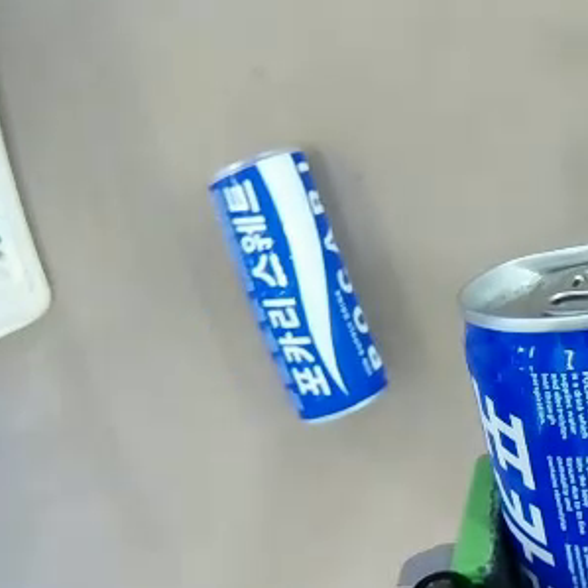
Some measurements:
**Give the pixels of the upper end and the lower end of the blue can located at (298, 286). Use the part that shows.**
(255, 157) and (347, 412)

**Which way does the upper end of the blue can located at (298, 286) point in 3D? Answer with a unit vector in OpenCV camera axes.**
x=-0.35, y=-0.93, z=-0.07

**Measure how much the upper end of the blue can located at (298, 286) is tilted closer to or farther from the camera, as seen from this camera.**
3° closer

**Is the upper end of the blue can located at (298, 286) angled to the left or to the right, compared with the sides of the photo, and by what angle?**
20° left

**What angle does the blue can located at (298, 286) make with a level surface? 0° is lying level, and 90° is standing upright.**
1°

